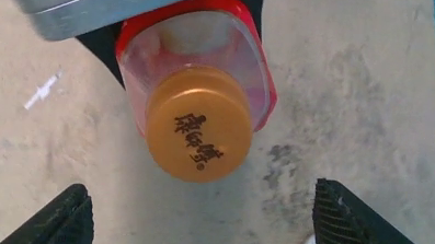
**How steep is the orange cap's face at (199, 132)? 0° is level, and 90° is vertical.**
40 deg

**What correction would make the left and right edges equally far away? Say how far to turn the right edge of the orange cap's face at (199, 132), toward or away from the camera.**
Turn it 5 deg toward the camera

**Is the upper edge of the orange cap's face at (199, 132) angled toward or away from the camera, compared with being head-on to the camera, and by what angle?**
32 deg toward the camera

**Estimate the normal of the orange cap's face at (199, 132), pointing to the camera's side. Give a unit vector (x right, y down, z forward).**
[0.11, 0.51, -0.85]

